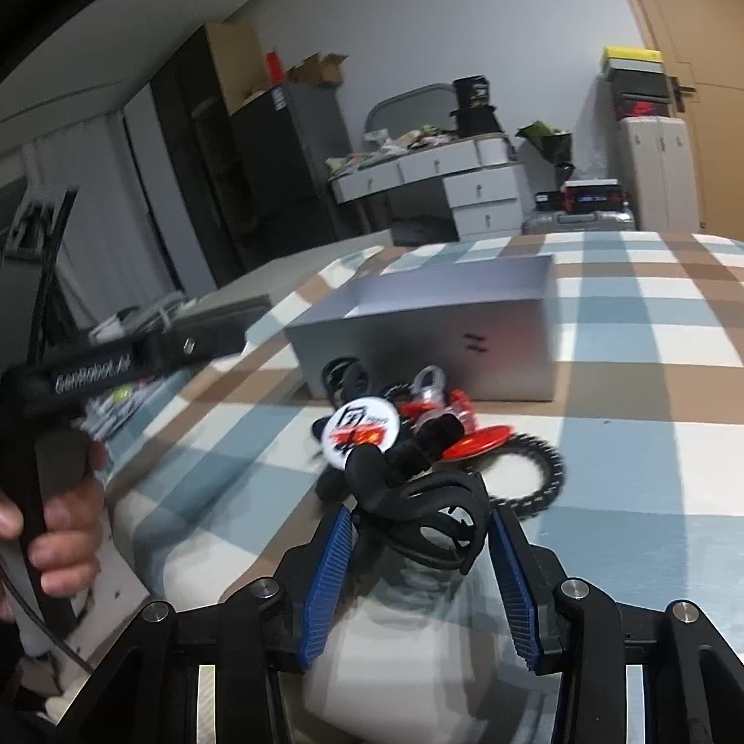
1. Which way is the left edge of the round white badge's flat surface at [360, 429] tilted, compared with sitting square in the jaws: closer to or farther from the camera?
farther
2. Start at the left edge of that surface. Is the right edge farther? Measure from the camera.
no
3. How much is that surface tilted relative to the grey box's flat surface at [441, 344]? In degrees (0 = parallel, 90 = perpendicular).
71 deg
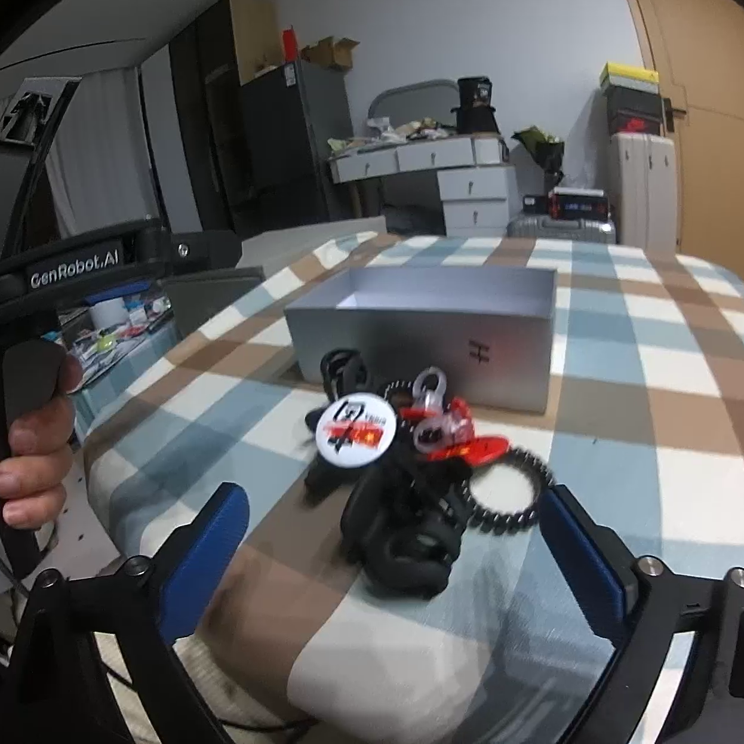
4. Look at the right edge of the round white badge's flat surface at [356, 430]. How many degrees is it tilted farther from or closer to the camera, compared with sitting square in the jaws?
closer by 11 deg
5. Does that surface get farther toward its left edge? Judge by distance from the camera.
yes
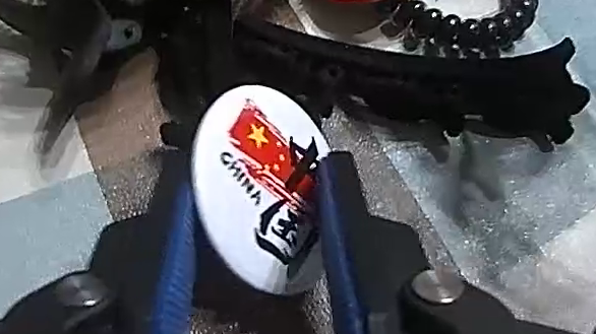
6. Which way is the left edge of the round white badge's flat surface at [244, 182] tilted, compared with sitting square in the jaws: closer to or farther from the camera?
closer
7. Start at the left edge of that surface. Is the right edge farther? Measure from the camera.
yes
